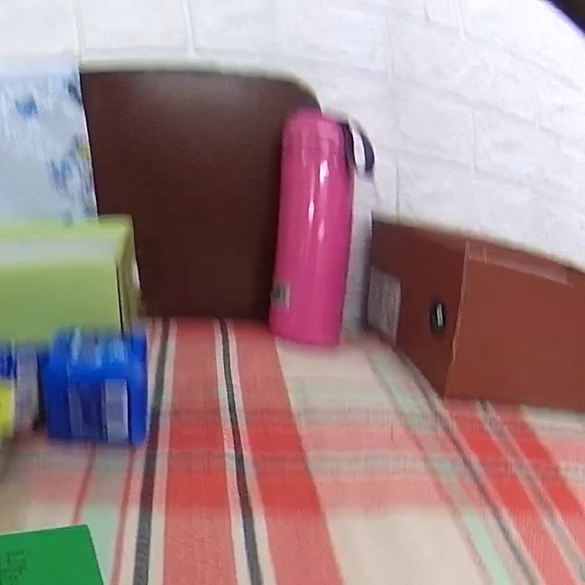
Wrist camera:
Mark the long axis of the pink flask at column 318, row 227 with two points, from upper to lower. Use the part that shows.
column 327, row 112 and column 299, row 342
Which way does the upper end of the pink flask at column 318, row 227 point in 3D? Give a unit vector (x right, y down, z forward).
x=0.20, y=-0.98, z=-0.03
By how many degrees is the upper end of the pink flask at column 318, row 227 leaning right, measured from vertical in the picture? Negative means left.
7
